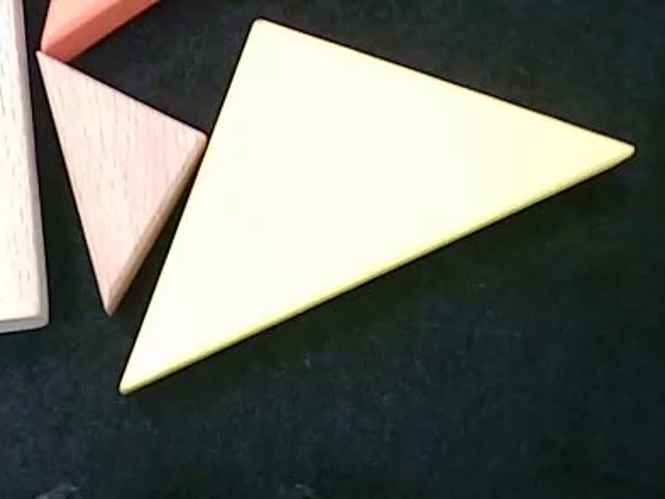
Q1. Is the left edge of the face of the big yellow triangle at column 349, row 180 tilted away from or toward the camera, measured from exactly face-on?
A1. toward the camera

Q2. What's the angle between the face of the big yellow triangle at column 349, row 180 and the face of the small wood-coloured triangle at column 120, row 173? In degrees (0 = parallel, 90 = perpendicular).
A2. 4°

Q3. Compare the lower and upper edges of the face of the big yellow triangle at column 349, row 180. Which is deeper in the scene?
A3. the upper edge

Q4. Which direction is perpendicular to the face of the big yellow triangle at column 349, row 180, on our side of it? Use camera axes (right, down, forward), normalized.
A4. (0.19, -0.31, -0.93)

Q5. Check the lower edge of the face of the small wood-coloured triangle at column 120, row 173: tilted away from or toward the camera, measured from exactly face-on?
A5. toward the camera

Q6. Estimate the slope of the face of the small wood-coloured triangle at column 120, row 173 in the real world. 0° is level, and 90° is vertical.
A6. 1°

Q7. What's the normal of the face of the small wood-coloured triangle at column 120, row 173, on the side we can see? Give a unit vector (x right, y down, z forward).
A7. (0.21, -0.24, -0.95)

